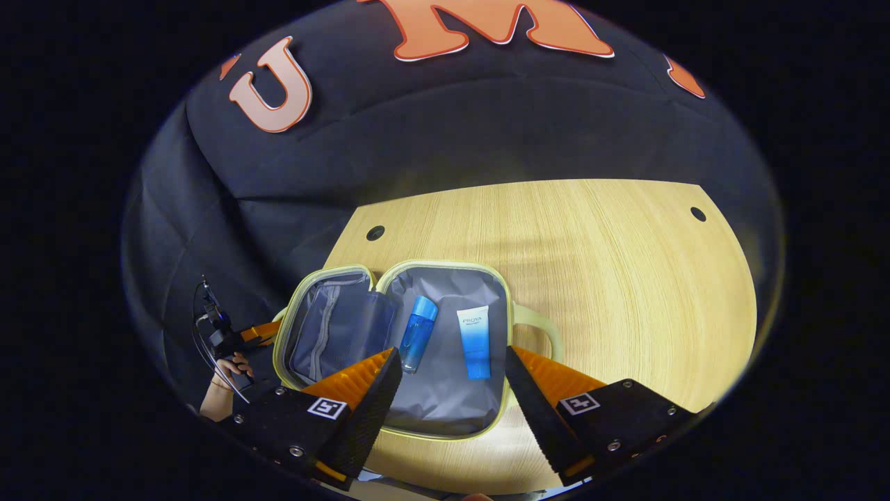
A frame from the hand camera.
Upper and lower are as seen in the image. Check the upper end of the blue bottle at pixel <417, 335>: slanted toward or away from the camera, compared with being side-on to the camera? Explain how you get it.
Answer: Ends: upper <428, 297>; lower <406, 373>
Axis, lower to upper (right, down, forward): (0.20, -0.80, 0.57)
Result: away
